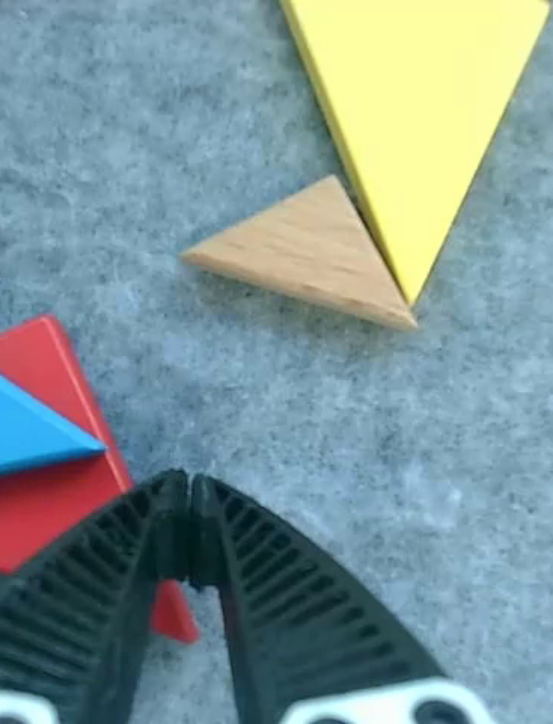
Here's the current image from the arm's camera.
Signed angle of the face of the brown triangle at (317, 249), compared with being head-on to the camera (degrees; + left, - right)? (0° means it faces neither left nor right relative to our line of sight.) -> -5
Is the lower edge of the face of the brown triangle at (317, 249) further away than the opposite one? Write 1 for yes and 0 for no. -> 0
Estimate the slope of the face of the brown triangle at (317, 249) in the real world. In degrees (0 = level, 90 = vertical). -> 2 deg
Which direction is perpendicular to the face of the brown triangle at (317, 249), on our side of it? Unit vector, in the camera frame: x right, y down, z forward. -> x=0.03, y=-0.12, z=-0.99
